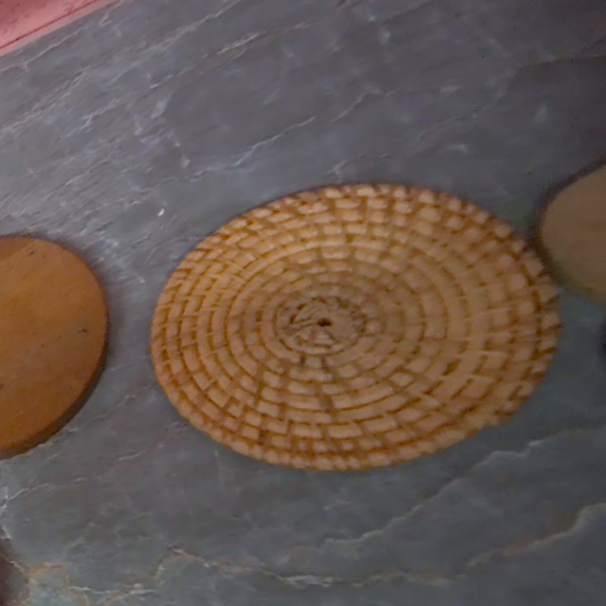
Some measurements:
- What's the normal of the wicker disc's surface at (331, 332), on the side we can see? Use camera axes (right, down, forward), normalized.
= [0.09, -0.53, -0.84]
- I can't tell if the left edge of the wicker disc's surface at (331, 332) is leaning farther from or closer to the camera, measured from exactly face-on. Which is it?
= Closer.
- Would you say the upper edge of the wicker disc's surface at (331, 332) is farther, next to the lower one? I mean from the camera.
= Yes.
